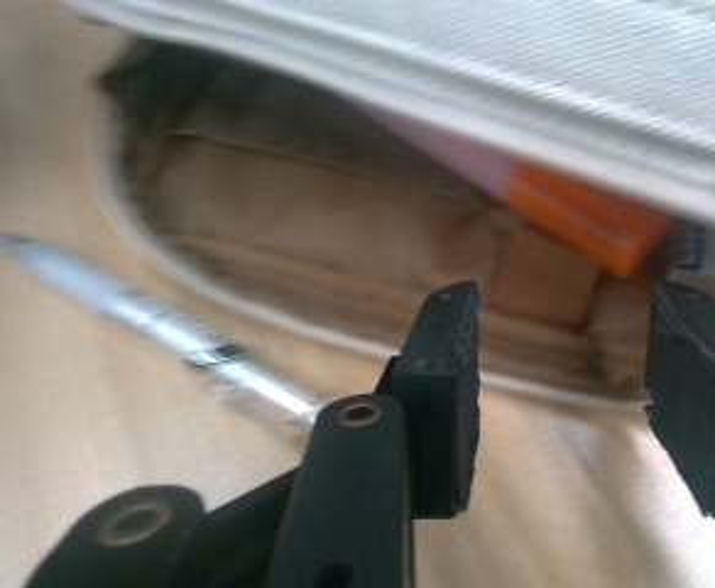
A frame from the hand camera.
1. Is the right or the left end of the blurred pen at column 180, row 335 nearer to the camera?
The right end
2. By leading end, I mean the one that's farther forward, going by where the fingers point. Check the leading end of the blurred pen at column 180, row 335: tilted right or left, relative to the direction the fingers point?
Left
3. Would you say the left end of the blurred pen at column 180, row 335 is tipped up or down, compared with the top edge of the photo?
Up
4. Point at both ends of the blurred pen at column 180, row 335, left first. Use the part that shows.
column 3, row 234 and column 317, row 415
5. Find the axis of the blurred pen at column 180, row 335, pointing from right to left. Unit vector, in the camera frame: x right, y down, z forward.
(-0.77, -0.40, 0.49)
